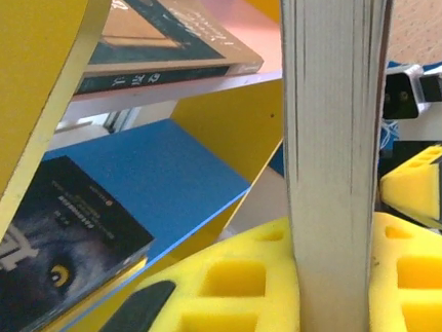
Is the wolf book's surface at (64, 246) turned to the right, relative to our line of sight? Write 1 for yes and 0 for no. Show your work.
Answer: Normal (right, down, forward): (0.48, -0.71, -0.51)
Result: 1
